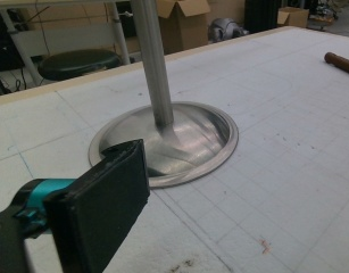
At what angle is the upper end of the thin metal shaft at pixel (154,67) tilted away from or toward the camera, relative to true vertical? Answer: Toward by 2°.
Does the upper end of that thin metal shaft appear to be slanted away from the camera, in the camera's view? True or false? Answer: False.
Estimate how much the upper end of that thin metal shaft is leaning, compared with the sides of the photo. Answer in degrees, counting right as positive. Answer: -11
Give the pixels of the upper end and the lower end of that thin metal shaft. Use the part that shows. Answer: (142,0) and (166,126)
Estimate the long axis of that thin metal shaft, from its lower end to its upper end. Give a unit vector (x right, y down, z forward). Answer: (-0.13, -0.80, -0.58)
